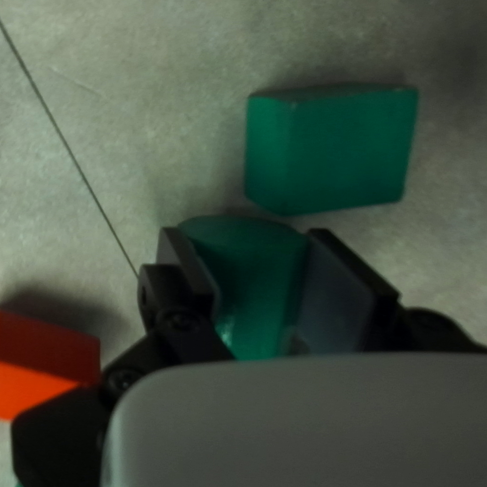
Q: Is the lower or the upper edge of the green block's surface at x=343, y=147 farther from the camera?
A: The lower edge
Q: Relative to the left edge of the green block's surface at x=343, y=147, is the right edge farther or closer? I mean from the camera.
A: Farther
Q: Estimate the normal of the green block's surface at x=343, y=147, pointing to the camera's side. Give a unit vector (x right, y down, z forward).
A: x=0.39, y=0.36, z=-0.85
